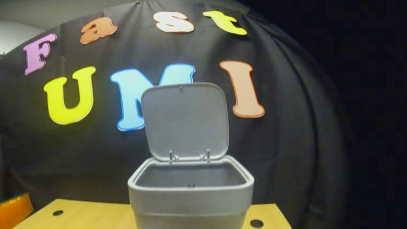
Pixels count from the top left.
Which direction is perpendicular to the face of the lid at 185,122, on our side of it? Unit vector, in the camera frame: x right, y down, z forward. x=0.17, y=0.06, z=-0.98
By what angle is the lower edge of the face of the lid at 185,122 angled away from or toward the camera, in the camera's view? 7° away.
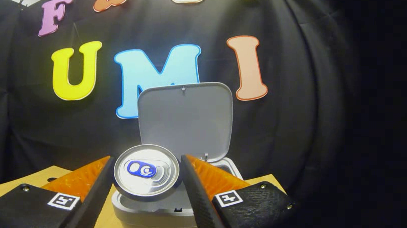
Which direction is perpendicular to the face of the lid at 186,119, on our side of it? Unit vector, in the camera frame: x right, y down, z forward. x=0.16, y=0.27, z=-0.95
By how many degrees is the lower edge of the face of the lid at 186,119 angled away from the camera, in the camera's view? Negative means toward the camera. 18
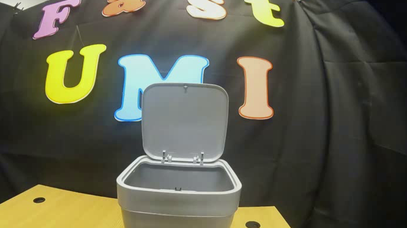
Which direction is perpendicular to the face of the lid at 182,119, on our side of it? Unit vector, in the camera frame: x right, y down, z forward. x=0.10, y=0.13, z=-0.99
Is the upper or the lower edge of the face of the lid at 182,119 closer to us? Upper.
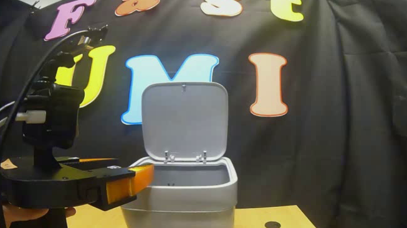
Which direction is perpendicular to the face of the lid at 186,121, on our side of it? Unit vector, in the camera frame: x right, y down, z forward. x=0.03, y=0.09, z=-1.00
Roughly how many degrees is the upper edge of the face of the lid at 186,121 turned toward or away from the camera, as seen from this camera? 8° toward.
